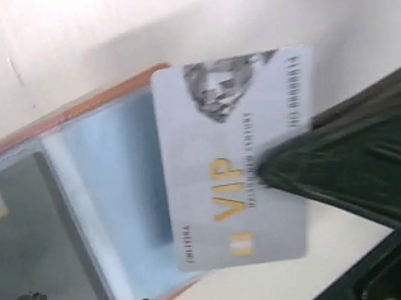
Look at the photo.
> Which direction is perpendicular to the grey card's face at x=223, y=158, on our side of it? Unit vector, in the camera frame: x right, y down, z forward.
(0.01, 0.33, -0.94)
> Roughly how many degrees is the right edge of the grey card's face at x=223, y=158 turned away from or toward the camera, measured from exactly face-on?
3 degrees away from the camera.
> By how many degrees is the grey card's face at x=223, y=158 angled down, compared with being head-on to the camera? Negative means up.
20
